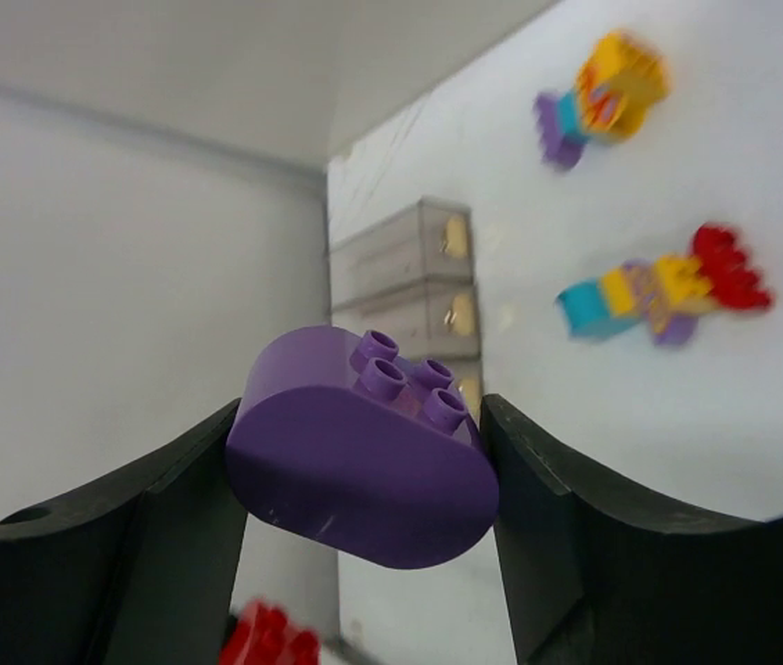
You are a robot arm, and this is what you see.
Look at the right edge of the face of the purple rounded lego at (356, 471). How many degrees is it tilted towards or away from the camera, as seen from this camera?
1 degree away from the camera

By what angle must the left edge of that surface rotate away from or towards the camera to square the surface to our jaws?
turn it 4 degrees away from the camera

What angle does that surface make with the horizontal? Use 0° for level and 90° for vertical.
62 degrees

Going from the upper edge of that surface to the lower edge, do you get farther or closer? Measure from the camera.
farther

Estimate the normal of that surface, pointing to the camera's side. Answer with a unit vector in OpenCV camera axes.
(0.07, 0.35, -0.94)

